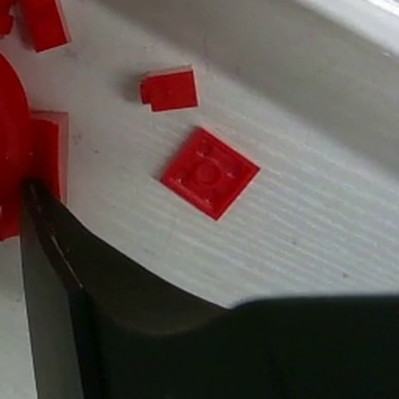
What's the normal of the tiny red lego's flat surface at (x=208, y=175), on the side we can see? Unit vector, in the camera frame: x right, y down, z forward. (0.02, 0.29, -0.96)
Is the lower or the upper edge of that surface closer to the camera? upper
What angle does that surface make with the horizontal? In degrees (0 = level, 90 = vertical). 3 deg
